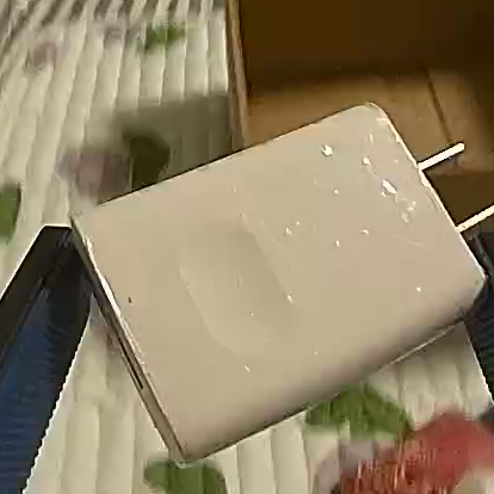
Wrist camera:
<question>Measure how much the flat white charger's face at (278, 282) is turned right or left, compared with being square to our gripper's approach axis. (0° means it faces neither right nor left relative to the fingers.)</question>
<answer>7 deg right.</answer>
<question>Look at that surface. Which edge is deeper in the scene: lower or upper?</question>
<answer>The upper edge.</answer>
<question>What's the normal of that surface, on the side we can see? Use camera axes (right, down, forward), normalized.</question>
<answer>x=0.07, y=-0.25, z=-0.96</answer>
